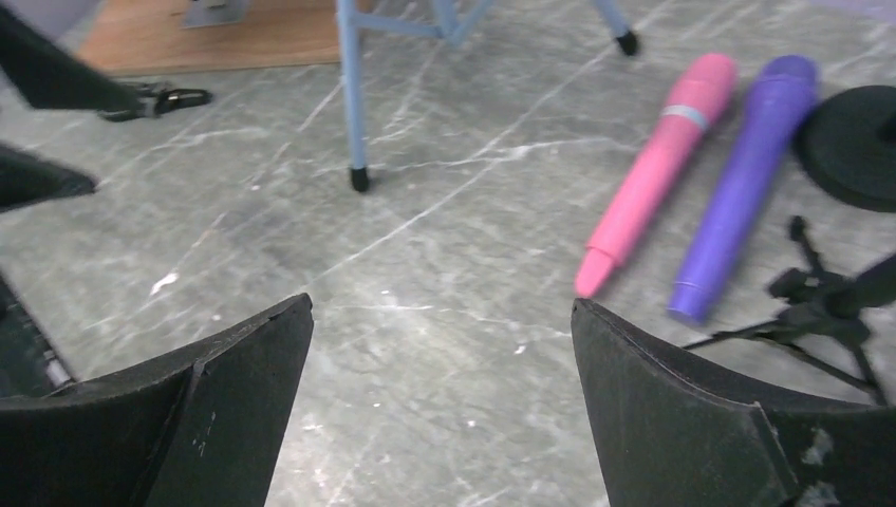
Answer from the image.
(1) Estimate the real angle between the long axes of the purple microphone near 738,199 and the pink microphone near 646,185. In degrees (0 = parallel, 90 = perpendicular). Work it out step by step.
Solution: Ends: lower 684,321; upper 802,56
Axis, upper to lower (right, down, forward): [-0.49, 0.85, -0.17]
Other ends: upper 725,55; lower 579,295
Other axis, lower to upper: [0.55, -0.82, 0.13]
Result: 5°.
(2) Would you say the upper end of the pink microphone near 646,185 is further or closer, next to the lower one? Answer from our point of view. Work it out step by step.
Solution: Ends: upper 725,55; lower 579,295
Axis, lower to upper (right, down, forward): [0.55, -0.82, 0.13]
Result: Further.
